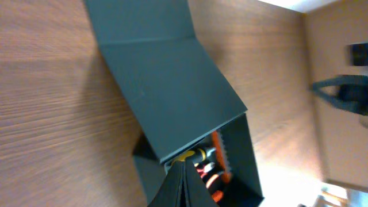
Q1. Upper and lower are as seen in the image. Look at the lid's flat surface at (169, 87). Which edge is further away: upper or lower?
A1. upper

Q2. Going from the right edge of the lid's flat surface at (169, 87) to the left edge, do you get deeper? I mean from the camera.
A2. nope

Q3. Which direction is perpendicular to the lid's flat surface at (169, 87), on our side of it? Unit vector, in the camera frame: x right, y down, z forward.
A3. (0.49, -0.50, -0.71)

